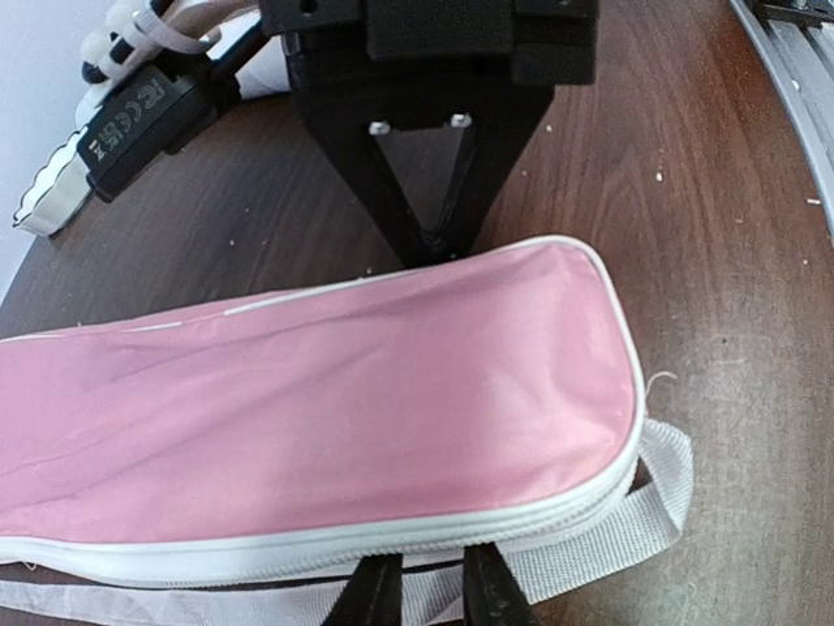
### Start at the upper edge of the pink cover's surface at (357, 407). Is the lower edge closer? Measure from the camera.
yep

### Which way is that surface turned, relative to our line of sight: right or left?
left

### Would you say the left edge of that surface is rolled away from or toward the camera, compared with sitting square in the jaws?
away

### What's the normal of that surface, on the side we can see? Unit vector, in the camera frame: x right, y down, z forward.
x=-0.38, y=-0.63, z=-0.68

